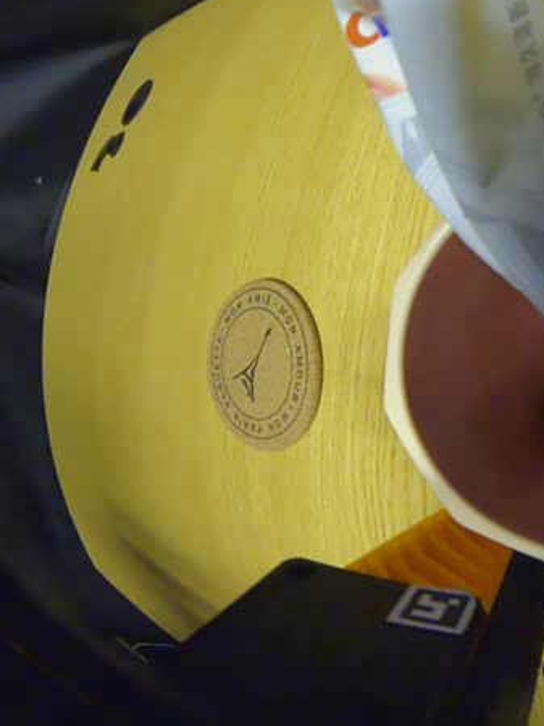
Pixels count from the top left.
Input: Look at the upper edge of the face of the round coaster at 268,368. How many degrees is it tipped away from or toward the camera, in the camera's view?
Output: Away by 1°.
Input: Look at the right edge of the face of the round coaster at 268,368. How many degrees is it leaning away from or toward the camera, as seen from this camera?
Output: Toward by 49°.
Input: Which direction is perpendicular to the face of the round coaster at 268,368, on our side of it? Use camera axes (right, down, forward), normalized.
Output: (-0.75, -0.02, -0.66)
